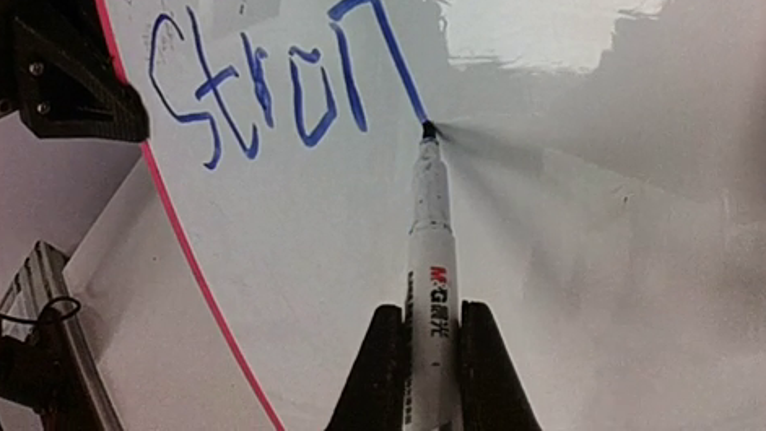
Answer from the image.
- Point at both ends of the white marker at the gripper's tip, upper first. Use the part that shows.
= (431,122) and (431,430)
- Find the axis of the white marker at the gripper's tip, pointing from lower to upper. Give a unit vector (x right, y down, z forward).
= x=0.07, y=-0.64, z=0.76
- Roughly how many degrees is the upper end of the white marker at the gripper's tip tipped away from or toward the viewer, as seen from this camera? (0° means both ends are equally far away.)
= away from the viewer by 48 degrees
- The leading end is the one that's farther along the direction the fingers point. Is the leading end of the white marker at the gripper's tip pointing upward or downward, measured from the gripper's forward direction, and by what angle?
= downward by 4 degrees
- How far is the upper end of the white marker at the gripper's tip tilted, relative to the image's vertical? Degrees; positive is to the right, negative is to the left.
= 0
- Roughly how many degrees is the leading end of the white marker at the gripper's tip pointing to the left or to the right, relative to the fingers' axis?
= 0 degrees
